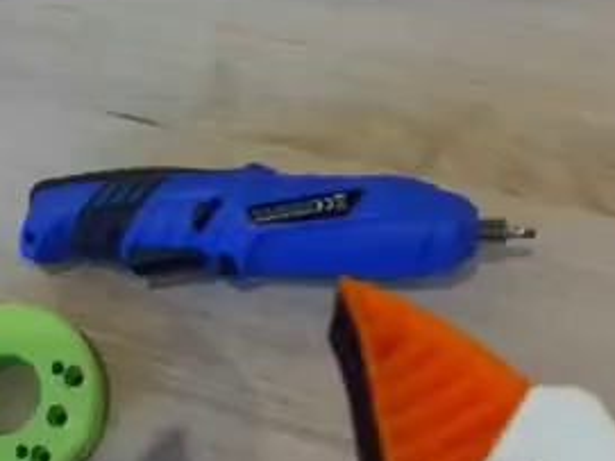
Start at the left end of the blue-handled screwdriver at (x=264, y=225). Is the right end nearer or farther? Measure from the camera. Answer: Nearer.
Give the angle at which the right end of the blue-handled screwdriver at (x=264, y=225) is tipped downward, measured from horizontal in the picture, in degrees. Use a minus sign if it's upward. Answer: 2
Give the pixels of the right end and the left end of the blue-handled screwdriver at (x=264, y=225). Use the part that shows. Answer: (x=534, y=233) and (x=21, y=218)
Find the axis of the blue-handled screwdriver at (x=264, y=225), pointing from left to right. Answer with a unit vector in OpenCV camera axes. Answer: [0.99, 0.03, -0.10]
